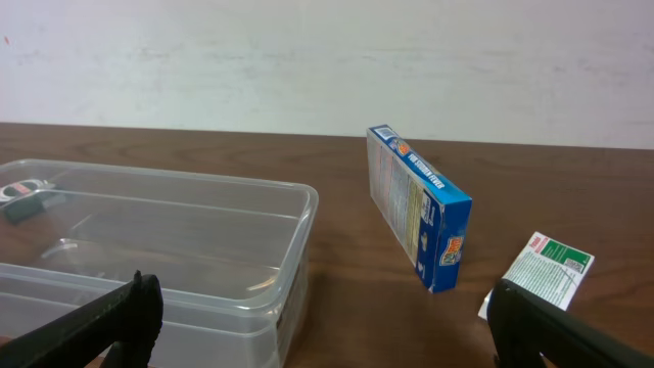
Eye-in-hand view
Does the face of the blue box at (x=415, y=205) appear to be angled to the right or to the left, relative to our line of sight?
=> left
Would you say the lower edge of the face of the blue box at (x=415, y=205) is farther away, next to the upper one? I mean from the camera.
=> yes
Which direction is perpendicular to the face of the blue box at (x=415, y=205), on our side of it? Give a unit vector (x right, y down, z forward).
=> [-0.97, 0.19, -0.16]
